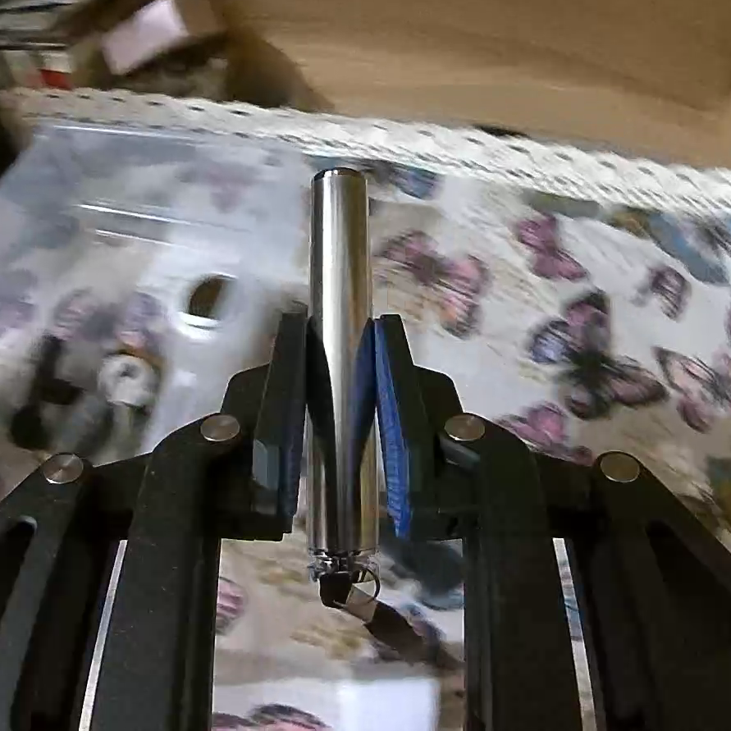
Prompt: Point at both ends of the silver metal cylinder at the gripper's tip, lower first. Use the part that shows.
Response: (x=342, y=575) and (x=339, y=168)

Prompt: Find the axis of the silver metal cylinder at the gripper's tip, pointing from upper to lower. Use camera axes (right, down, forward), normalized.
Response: [0.02, 0.99, -0.14]

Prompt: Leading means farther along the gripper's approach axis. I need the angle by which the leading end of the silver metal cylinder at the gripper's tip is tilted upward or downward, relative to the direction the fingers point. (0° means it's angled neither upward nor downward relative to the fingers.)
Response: 49° upward

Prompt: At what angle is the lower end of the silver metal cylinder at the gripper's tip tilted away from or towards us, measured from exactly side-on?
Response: 9° towards us

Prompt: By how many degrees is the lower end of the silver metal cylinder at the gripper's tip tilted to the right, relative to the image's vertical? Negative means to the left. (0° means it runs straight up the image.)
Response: 0

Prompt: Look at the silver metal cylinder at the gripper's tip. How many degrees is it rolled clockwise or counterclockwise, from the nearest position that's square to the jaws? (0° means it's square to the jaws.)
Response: 0°

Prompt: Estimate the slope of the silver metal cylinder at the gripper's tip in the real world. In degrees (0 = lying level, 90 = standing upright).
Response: 20°

